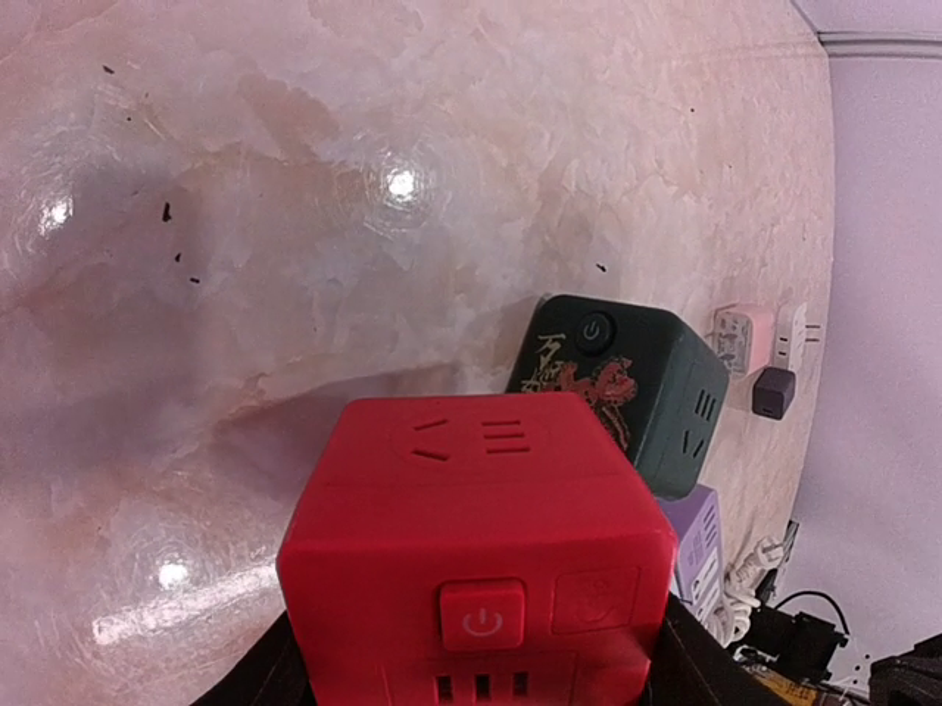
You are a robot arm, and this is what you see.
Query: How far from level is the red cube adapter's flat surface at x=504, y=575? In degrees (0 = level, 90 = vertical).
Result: 37 degrees
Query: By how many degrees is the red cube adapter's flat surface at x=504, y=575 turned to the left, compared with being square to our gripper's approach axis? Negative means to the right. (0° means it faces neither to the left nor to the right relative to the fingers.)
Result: -3
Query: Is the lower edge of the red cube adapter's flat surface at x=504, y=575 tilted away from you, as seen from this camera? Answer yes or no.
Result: yes
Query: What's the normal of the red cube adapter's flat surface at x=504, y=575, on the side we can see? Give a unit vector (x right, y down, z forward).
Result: [0.06, 0.23, -0.97]
